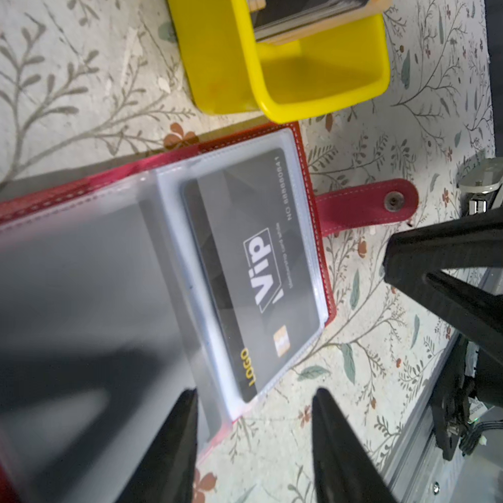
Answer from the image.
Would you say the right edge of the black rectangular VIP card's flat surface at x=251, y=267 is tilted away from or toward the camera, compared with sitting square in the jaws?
Away
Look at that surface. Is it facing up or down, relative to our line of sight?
Down
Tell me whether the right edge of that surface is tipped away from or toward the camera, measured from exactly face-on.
Away
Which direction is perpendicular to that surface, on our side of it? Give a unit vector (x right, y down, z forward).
[0.70, 0.08, -0.71]
